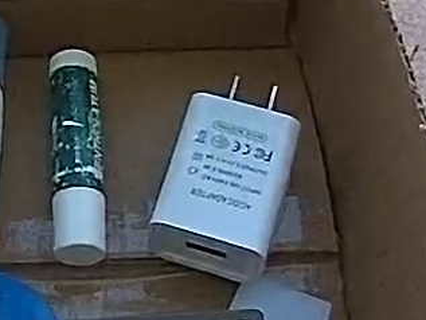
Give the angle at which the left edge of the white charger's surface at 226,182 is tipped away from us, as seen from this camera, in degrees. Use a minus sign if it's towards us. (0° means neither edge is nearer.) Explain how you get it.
Normal (right, down, forward): x=0.06, y=-0.50, z=-0.86
Result: -5
